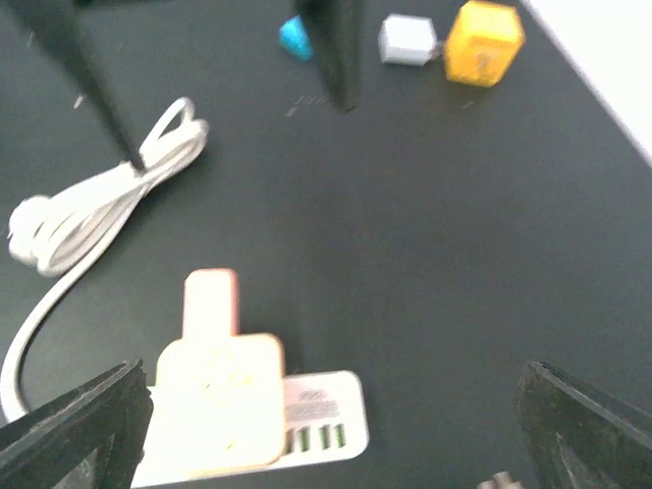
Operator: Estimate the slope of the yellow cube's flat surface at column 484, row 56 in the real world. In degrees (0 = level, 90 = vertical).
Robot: 88 deg
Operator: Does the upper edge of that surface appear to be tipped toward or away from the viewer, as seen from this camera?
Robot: toward
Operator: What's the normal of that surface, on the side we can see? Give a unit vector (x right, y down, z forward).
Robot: [-0.09, 0.83, -0.55]
